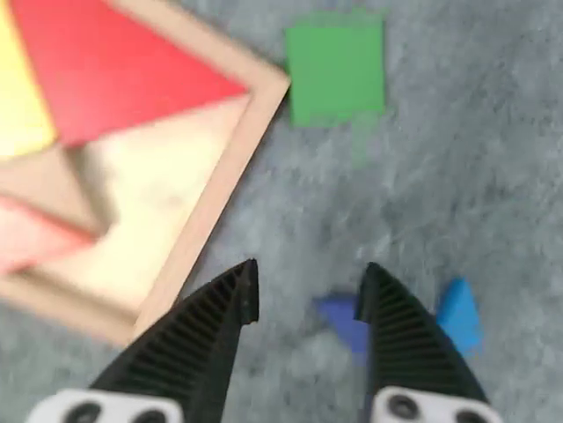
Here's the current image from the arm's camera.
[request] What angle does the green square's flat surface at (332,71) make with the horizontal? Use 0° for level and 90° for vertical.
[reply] 6 degrees
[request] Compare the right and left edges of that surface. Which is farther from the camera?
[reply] the right edge
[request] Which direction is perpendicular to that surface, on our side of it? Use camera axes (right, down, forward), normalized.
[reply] (0.16, 0.13, -0.98)
